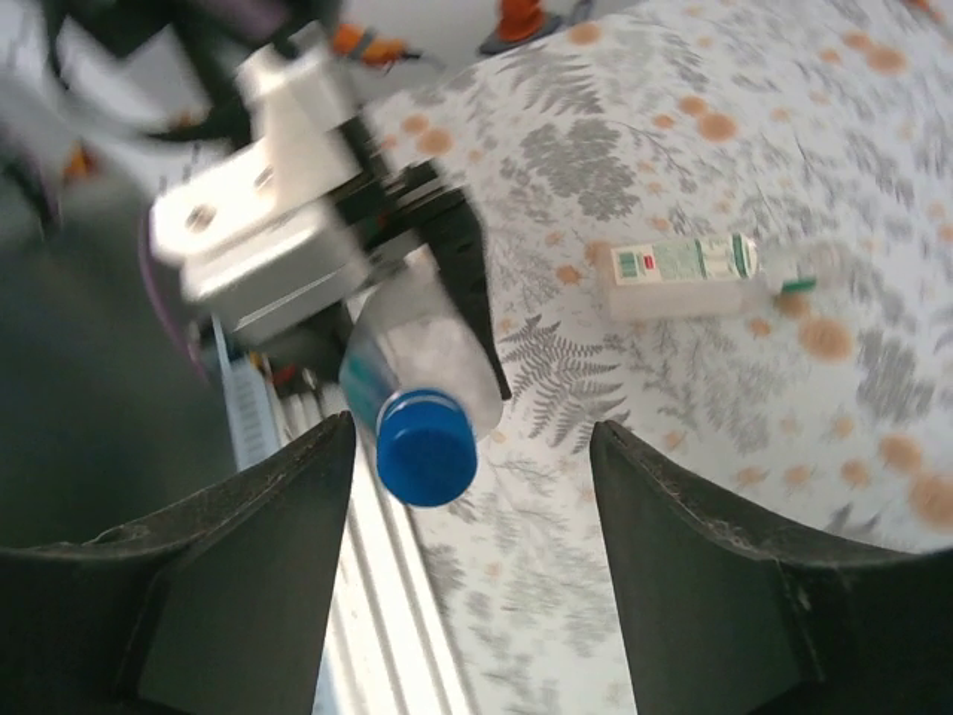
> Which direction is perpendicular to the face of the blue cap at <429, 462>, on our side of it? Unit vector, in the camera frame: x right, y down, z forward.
[0.16, 0.29, -0.94]
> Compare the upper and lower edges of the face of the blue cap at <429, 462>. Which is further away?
lower
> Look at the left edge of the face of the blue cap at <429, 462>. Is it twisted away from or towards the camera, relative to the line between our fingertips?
towards
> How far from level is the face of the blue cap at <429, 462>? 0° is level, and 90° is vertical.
47°
